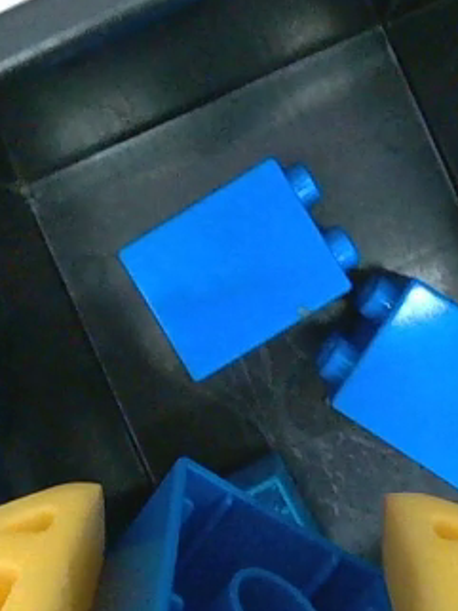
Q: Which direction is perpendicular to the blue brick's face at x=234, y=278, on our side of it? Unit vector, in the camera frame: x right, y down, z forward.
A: [-0.06, 0.09, -0.99]
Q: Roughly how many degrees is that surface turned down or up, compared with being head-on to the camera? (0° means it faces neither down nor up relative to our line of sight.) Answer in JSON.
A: {"direction": "down", "degrees": 3}
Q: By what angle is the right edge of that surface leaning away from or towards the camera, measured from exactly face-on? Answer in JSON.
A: {"direction": "towards", "degrees": 3}
